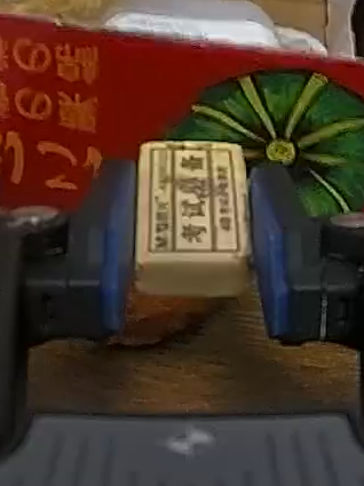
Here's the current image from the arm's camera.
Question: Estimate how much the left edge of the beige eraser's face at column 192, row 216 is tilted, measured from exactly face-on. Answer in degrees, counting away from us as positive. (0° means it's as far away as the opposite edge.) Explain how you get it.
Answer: Normal (right, down, forward): (-0.05, -0.61, -0.79)
Result: 3

